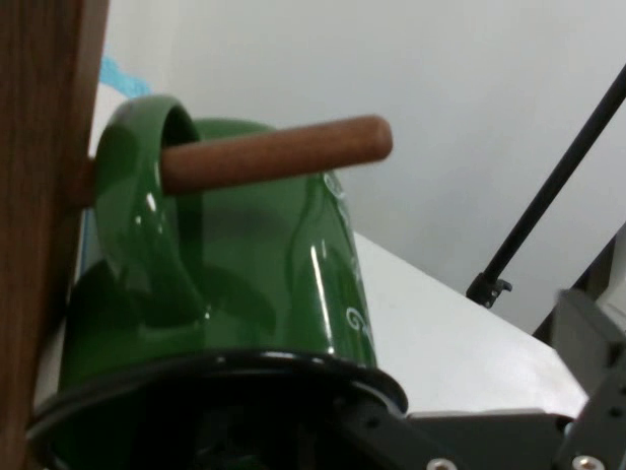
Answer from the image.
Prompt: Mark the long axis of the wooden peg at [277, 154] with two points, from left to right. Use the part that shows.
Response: [161, 175] and [390, 133]

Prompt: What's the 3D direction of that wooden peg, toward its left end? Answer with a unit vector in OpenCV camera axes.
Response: [-0.98, 0.17, 0.10]

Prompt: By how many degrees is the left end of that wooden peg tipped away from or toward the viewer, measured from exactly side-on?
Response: 8 deg away from the viewer

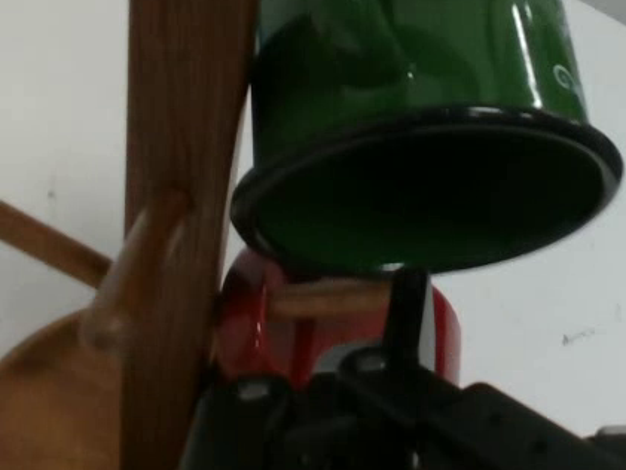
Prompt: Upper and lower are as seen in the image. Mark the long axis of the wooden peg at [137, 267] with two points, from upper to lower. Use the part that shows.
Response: [176, 190] and [96, 347]

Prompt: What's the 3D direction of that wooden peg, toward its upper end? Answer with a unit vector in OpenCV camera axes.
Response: [0.04, -0.40, 0.91]

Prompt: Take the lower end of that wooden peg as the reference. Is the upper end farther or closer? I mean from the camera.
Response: Farther

